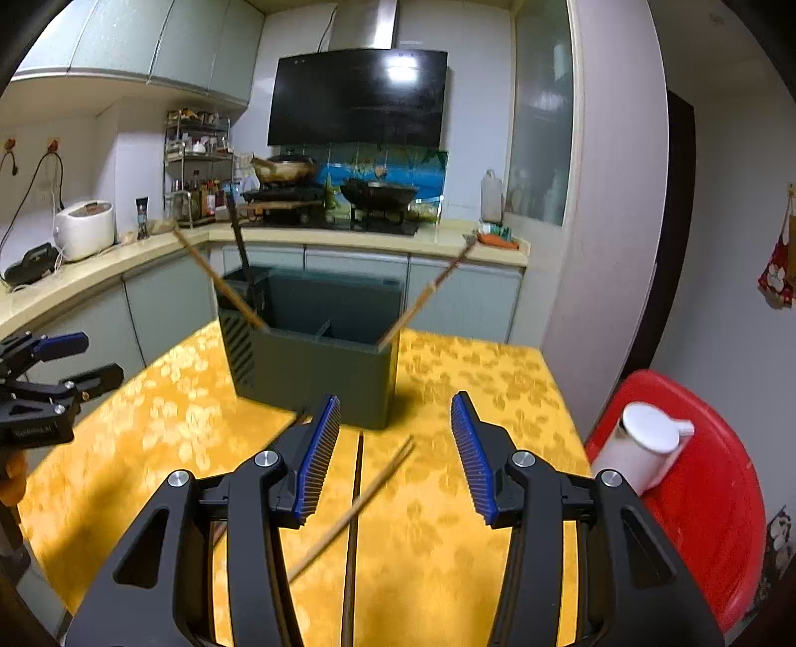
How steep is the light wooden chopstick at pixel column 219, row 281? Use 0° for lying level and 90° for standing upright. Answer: 53 degrees
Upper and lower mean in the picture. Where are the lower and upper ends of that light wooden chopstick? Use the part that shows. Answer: column 267, row 332 and column 174, row 229
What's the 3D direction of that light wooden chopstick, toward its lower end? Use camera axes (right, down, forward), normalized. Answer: (0.50, 0.68, 0.54)
